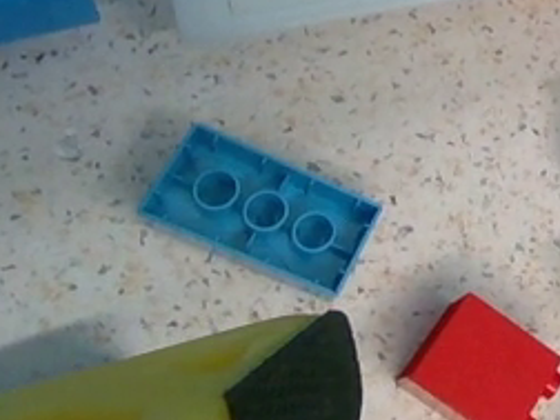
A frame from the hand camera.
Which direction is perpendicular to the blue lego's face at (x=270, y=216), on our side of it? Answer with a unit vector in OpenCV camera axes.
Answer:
x=0.01, y=-0.25, z=-0.97
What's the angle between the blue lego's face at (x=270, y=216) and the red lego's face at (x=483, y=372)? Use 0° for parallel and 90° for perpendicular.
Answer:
3°
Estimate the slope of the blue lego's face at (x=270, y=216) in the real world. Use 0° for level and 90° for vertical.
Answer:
3°
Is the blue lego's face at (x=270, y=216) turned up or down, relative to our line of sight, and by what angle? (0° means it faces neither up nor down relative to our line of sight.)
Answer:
up by 14°
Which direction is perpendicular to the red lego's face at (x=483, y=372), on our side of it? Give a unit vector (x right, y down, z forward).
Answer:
x=0.00, y=-0.19, z=-0.98
